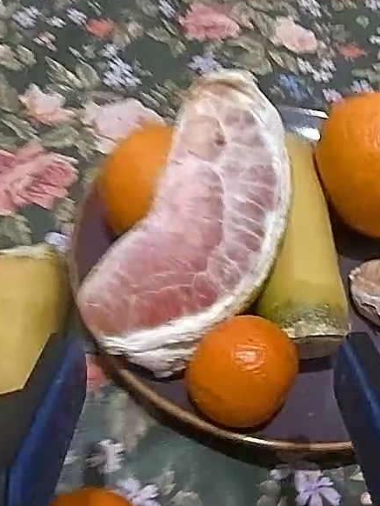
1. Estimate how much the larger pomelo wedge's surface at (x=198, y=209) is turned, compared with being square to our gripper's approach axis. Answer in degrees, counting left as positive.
-14
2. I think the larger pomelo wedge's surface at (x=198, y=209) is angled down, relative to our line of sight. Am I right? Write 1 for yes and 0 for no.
0
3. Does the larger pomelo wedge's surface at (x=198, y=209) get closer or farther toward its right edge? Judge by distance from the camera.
Farther
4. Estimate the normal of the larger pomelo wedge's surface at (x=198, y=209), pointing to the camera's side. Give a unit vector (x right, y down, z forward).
[0.18, -0.24, -0.95]
